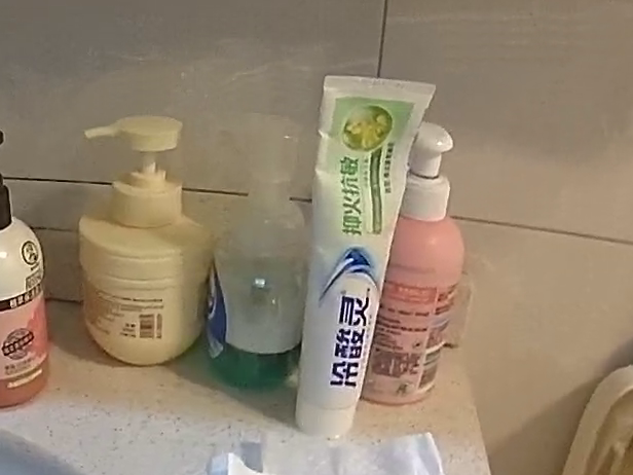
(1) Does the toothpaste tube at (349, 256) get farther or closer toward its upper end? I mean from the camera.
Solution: Closer.
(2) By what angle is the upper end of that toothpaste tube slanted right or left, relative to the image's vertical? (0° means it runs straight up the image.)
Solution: 7° right.
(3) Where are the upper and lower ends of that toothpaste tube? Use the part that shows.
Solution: (368, 75) and (323, 436)
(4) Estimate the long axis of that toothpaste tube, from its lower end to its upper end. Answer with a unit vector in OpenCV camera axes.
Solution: (0.10, -0.94, -0.32)
